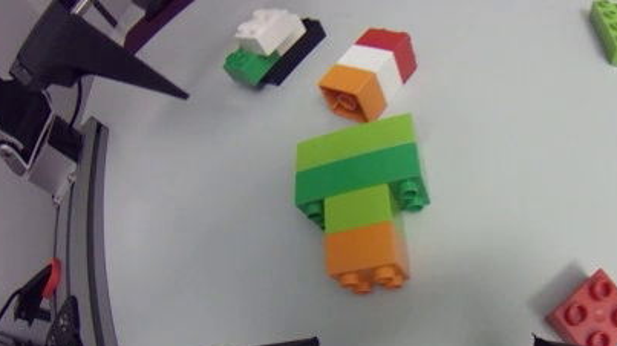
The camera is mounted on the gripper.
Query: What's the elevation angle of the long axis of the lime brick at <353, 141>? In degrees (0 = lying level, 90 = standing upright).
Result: 0°
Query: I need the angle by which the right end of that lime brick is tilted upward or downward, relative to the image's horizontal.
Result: 14° upward
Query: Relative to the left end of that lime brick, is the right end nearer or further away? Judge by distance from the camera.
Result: nearer
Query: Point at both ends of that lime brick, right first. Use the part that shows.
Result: <413, 127> and <294, 158>
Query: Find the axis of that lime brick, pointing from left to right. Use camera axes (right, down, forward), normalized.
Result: (0.90, -0.23, -0.38)
